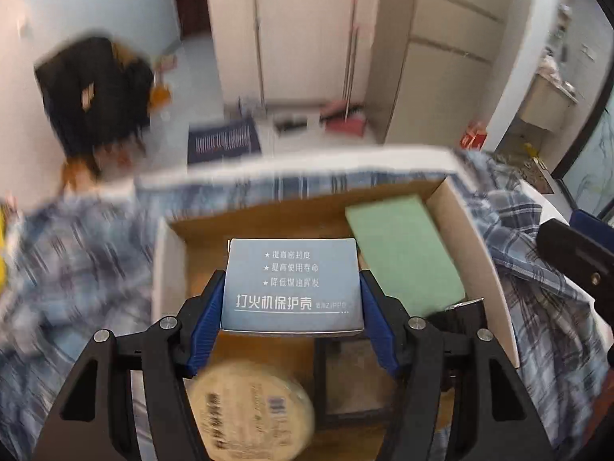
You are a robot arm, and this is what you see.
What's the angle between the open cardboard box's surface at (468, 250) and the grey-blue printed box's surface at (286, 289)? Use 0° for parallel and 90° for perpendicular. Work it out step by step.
Normal (right, down, forward): [-0.97, 0.16, -0.21]
Other normal: [0.06, -0.48, -0.88]
Result: 87°
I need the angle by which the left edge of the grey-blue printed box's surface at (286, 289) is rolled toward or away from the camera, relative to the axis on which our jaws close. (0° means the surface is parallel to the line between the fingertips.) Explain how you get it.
Normal (right, down, forward): [0.06, -0.48, -0.88]
Line between the fingertips: [1.00, 0.00, 0.07]
Result: 0°
